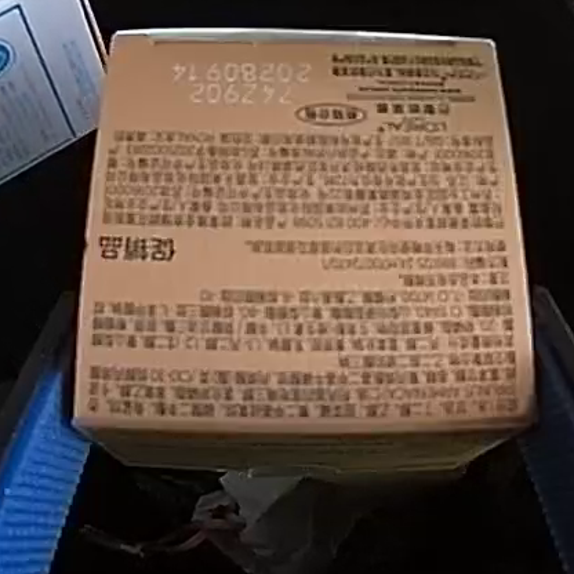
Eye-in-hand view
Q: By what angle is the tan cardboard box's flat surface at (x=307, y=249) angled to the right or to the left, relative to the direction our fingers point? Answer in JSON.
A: {"direction": "right", "degrees": 5}
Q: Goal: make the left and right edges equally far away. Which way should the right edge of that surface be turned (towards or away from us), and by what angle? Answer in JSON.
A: {"turn": "towards", "degrees": 4}
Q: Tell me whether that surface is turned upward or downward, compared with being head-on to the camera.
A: up
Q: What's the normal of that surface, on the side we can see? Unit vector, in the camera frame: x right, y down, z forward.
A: x=0.04, y=-0.28, z=-0.96
